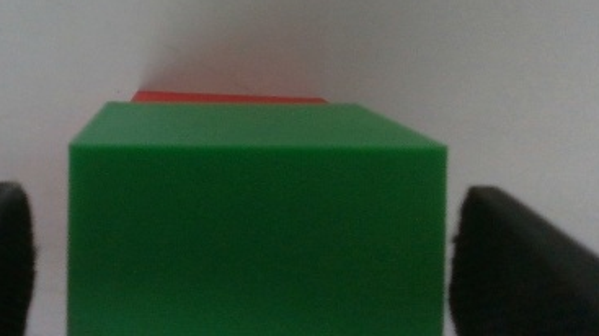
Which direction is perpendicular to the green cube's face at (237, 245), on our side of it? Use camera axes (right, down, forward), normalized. [0.20, 0.15, -0.97]
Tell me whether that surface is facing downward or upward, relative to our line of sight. down
